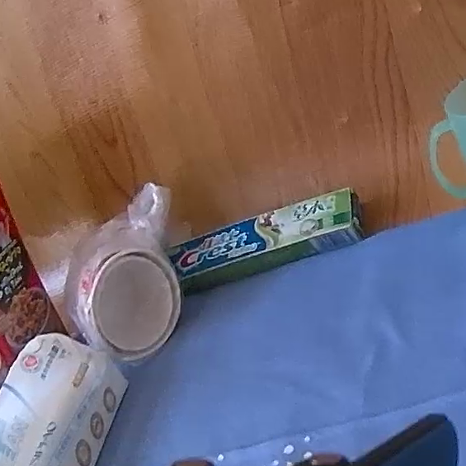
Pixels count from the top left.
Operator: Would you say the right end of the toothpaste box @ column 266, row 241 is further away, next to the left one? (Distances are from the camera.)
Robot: no
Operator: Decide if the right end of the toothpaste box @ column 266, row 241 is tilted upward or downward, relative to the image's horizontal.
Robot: up
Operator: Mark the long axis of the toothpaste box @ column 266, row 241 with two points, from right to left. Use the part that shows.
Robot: column 362, row 210 and column 173, row 275
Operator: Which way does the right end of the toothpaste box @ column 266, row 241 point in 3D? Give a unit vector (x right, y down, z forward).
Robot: x=0.87, y=-0.28, z=-0.40
